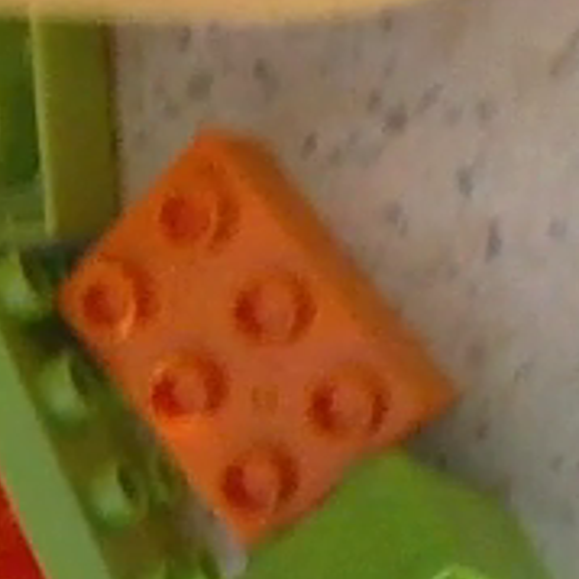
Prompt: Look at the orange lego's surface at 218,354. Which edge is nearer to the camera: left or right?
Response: Right

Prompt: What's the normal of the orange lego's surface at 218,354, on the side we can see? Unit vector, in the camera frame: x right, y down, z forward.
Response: [-0.26, -0.03, -0.97]

